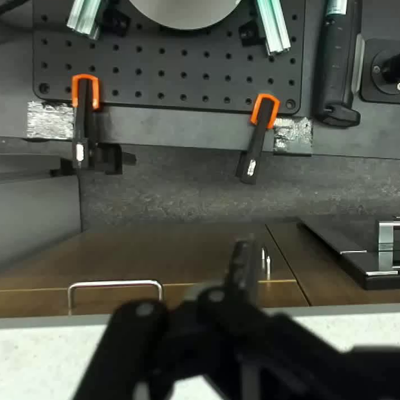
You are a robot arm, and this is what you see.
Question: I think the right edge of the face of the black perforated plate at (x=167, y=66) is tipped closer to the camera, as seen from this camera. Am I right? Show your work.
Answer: Normal (right, down, forward): (-0.09, 0.08, -0.99)
Result: Yes.

